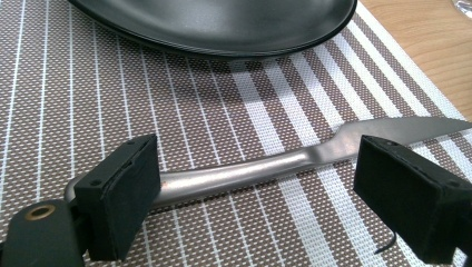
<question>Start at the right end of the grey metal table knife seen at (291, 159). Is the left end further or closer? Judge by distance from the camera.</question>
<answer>Closer.</answer>
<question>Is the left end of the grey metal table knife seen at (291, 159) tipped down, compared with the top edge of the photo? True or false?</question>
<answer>True.</answer>
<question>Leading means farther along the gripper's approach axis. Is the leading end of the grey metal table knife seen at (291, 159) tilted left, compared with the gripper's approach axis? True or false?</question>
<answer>False.</answer>
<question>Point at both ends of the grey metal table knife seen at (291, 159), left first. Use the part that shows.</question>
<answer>(152, 198) and (465, 110)</answer>
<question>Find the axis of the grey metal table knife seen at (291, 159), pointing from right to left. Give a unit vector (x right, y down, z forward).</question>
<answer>[-0.93, 0.21, -0.31]</answer>
